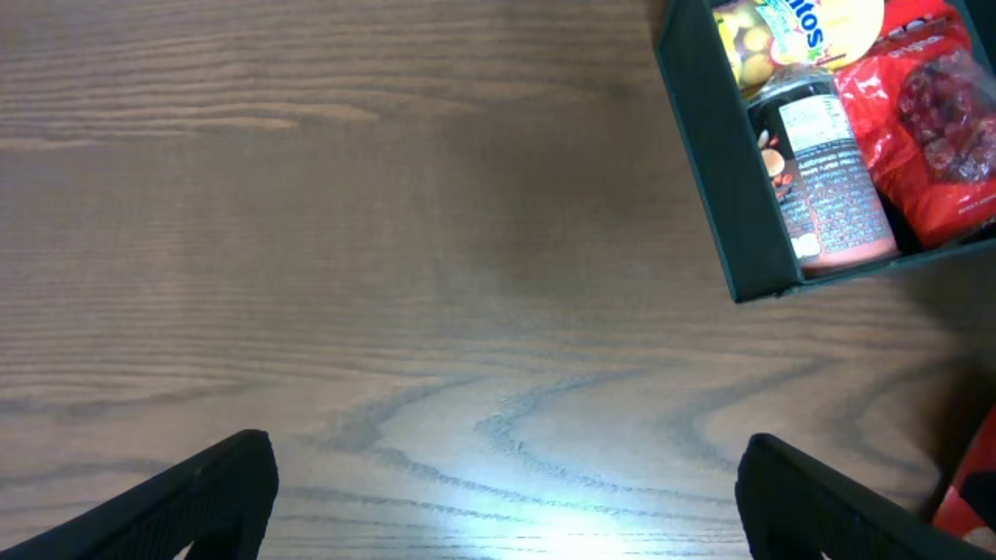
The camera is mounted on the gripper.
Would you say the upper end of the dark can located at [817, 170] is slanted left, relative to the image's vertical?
Yes.
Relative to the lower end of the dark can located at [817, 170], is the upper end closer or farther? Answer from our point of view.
Farther.
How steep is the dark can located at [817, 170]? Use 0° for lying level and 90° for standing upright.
2 deg.
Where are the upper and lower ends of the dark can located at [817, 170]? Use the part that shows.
[787, 72] and [846, 267]
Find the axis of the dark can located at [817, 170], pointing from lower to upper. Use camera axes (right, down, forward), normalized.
[-0.21, -0.97, 0.12]
